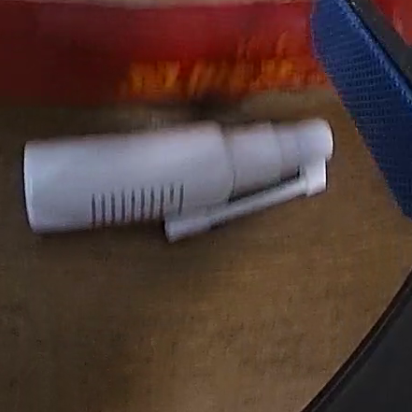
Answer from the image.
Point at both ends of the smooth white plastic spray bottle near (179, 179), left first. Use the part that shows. (22, 187) and (334, 153)
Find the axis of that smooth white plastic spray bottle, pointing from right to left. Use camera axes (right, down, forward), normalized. (-0.93, 0.11, -0.35)
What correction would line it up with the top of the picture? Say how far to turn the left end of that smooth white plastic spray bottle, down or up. turn it up by 6 degrees
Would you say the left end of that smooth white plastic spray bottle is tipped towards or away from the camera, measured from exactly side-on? towards the camera
